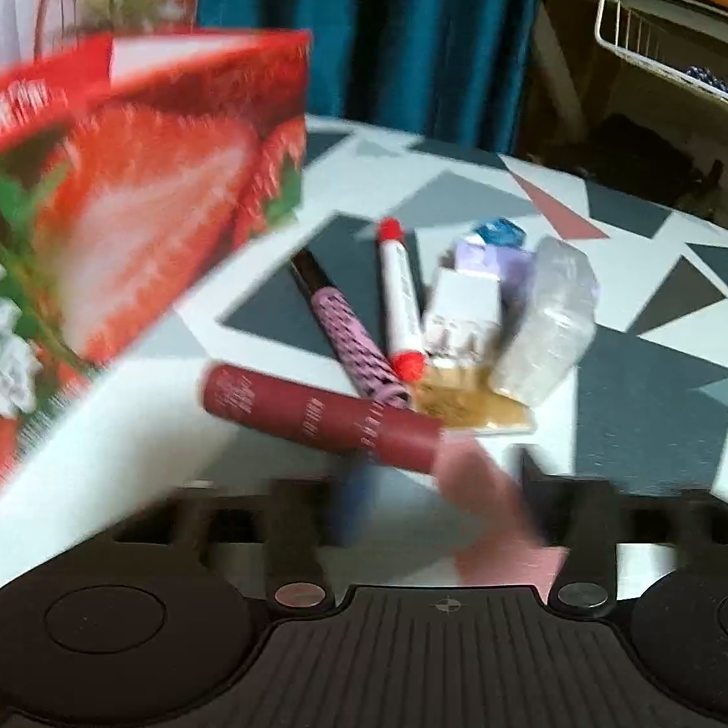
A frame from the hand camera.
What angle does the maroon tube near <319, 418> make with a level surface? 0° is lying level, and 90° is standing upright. 2°
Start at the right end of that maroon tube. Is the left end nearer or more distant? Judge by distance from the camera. more distant
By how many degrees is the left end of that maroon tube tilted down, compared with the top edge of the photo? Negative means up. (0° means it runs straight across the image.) -15
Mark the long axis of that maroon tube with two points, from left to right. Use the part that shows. <200, 382> and <440, 448>
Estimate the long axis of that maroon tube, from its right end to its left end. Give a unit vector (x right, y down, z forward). x=-0.95, y=-0.22, z=0.23
